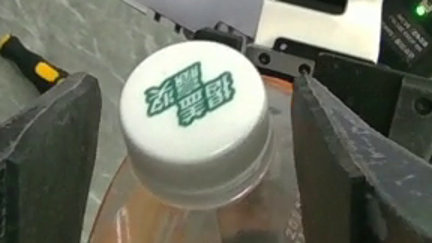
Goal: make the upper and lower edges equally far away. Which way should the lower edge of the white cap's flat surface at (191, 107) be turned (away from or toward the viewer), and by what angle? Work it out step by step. Normal (right, down, forward): x=-0.08, y=-0.43, z=-0.90
Result: Turn it 27° away from the viewer.
